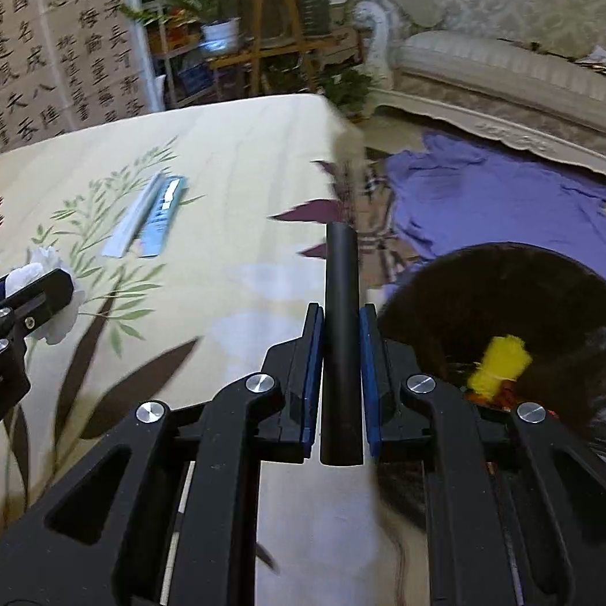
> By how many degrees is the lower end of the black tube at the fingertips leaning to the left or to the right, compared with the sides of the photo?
0°.
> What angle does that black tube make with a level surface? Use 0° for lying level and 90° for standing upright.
14°.
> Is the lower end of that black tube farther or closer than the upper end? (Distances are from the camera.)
Closer.
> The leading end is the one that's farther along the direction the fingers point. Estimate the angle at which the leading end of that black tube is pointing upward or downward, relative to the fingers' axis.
41° up.
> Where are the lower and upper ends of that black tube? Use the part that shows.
(341, 465) and (341, 222)
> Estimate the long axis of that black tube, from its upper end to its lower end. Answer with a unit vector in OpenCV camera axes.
[-0.05, 0.92, -0.38]
